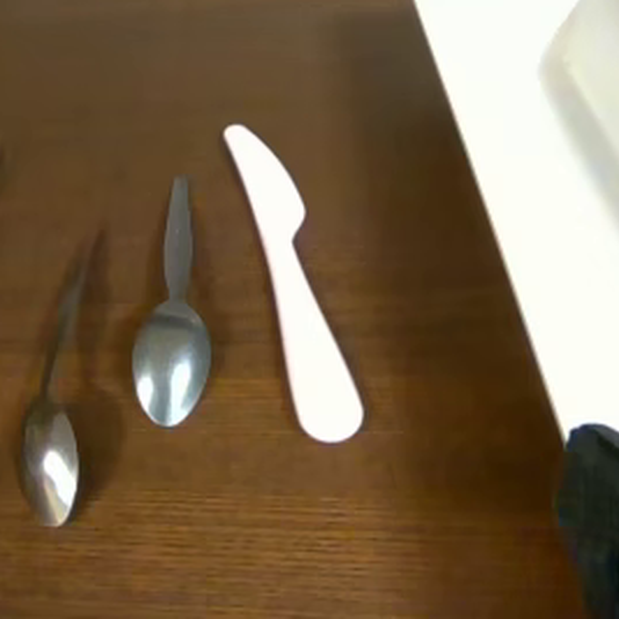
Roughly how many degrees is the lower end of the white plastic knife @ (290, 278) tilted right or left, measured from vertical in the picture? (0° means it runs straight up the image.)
right by 15°
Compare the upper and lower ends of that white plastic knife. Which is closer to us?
lower
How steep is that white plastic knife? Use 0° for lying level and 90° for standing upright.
0°
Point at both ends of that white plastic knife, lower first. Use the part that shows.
(333, 443) and (249, 120)
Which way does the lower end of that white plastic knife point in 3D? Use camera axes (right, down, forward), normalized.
(0.21, 0.77, -0.61)
